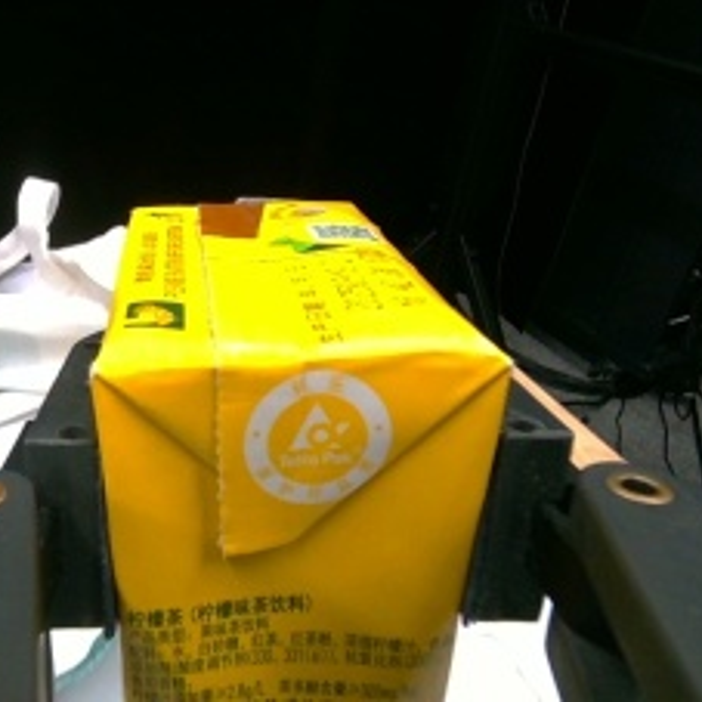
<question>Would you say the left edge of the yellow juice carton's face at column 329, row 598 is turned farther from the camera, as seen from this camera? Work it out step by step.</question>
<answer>Normal (right, down, forward): [0.26, 0.44, -0.86]
Result: no</answer>
